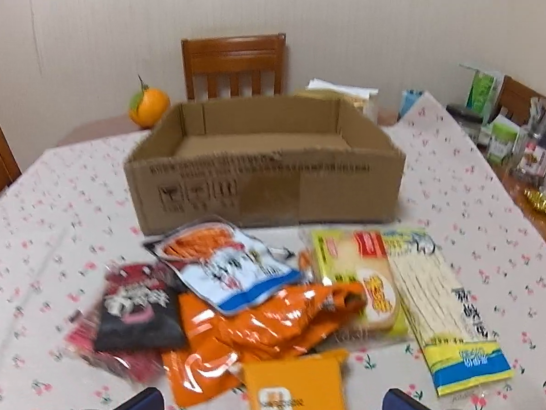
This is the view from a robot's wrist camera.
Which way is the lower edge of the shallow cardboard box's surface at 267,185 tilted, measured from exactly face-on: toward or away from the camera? Away.
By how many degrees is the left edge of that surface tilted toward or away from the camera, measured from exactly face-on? 5° toward.
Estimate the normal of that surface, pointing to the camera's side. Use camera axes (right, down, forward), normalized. x=0.09, y=0.53, z=-0.84
